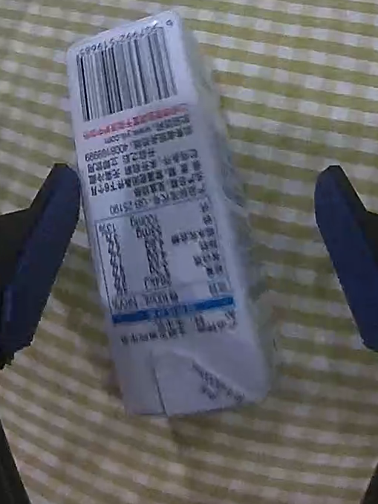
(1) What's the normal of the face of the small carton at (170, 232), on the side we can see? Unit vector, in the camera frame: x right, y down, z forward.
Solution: (-0.25, 0.05, -0.97)
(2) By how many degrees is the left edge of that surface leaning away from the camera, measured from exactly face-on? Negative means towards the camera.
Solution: 17
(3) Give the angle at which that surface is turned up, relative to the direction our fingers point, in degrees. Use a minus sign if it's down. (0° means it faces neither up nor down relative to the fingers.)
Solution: 35
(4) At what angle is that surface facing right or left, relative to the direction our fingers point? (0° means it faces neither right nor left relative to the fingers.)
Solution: Left by 17°
